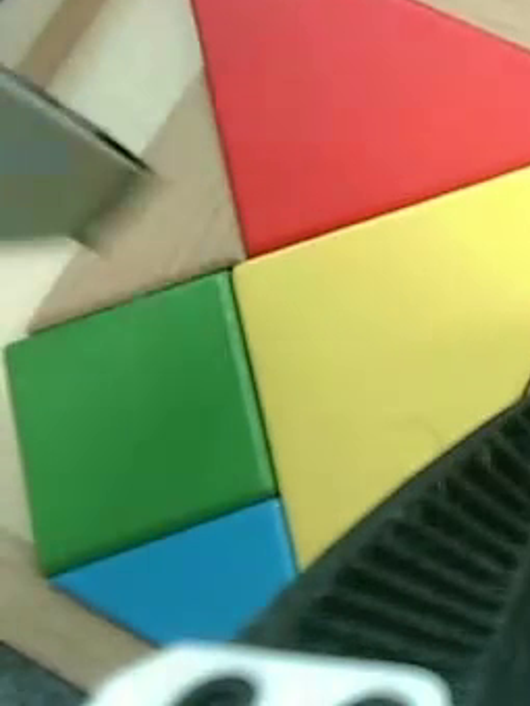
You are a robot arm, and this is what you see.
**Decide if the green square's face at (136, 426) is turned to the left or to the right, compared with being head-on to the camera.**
Left.

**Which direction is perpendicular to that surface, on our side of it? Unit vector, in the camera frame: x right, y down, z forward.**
x=-0.45, y=-0.11, z=-0.89

